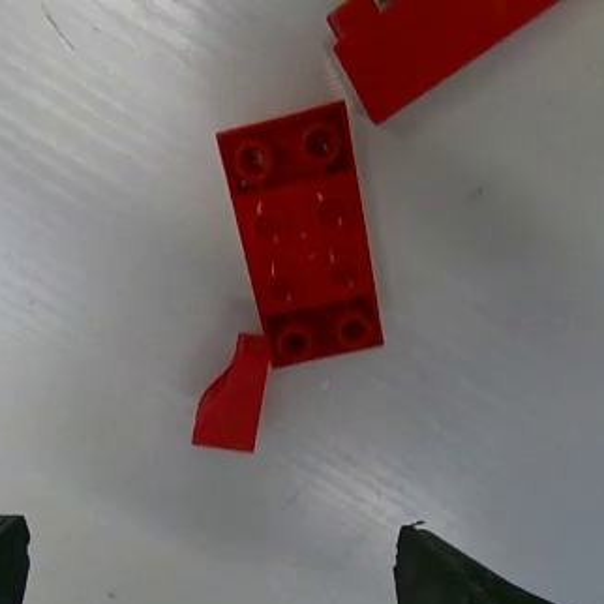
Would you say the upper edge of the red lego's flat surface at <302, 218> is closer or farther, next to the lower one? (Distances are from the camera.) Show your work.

Normal (right, down, forward): (0.08, 0.29, -0.95)
Result: closer

